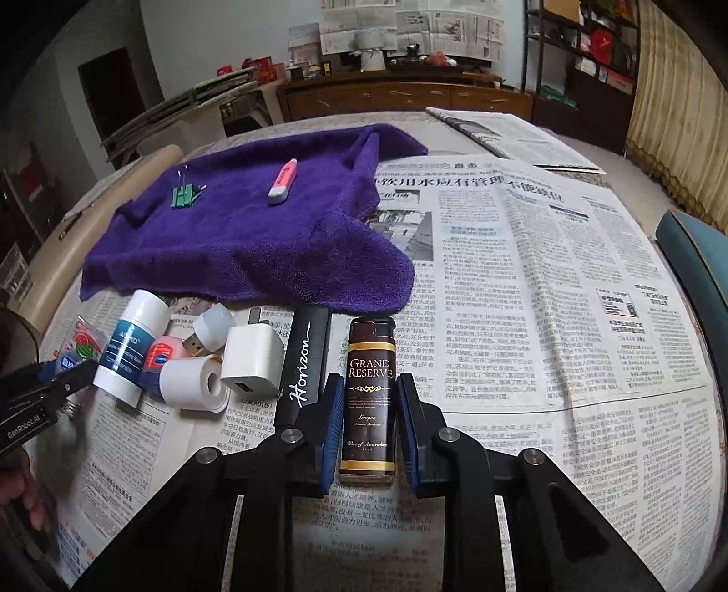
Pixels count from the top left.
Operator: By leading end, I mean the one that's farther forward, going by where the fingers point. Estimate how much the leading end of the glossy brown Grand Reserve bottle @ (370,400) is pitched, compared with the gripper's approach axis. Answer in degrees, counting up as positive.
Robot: 44
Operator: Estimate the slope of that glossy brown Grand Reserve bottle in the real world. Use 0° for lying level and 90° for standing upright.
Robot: 4°
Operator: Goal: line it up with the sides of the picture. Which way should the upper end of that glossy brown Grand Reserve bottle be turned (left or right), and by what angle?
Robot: Turn it 3° left
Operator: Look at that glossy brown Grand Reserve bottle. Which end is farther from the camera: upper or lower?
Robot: Upper
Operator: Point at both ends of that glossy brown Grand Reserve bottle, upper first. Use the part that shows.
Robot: (374,316) and (365,484)
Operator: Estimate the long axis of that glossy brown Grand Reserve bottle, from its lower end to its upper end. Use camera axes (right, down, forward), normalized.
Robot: [0.07, -0.82, 0.56]
